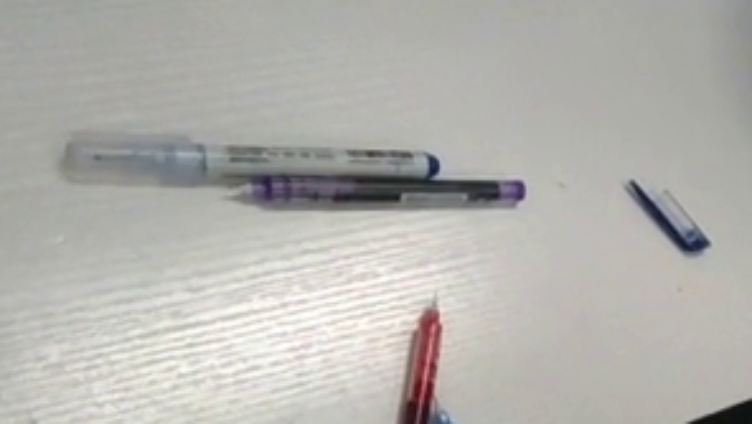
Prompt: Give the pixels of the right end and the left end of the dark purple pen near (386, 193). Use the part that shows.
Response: (524, 195) and (237, 191)

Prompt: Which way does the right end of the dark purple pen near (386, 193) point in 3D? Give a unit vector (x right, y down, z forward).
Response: (0.93, -0.02, 0.37)

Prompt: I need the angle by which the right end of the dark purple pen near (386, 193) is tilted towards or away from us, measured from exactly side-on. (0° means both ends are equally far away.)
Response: 23° away

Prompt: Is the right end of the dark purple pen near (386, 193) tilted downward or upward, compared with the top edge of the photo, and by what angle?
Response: 1° down

